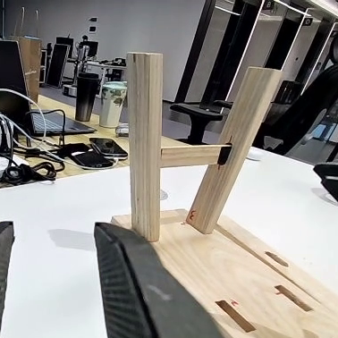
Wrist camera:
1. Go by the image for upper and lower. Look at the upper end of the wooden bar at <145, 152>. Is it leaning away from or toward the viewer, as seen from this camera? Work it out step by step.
Ends: upper <145, 49>; lower <145, 240>
Axis, lower to upper (right, down, forward): (0.00, -0.95, -0.32)
Result: Toward the viewer
